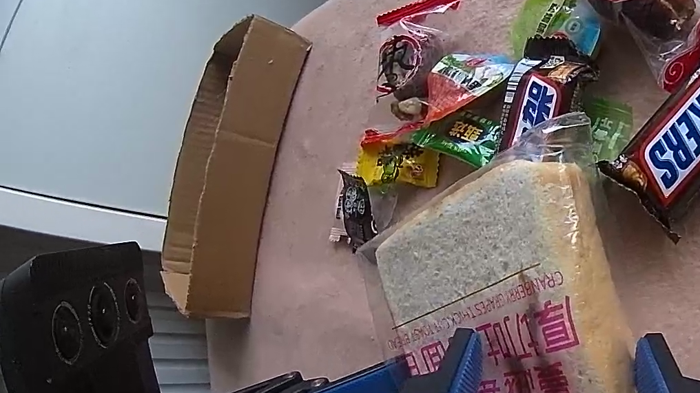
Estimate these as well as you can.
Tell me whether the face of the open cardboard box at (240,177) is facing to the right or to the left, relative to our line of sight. to the right
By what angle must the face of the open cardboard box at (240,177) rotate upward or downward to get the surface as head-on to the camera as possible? turn it 4 degrees upward
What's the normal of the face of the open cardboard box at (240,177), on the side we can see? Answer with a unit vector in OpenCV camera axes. (0.61, 0.10, -0.79)
